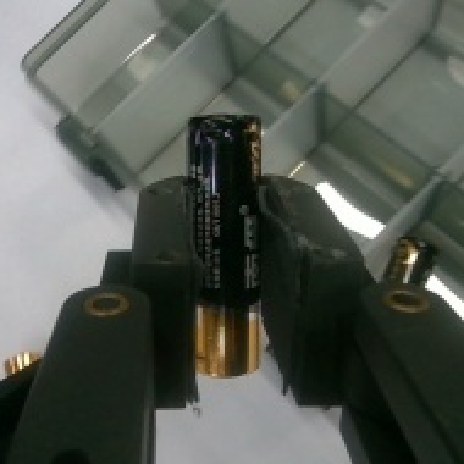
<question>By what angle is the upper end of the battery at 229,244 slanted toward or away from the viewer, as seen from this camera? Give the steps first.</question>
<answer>Ends: upper 227,115; lower 231,374
Axis, lower to upper (right, down, forward): x=-0.01, y=-0.97, z=-0.25
Result: toward by 17°</answer>
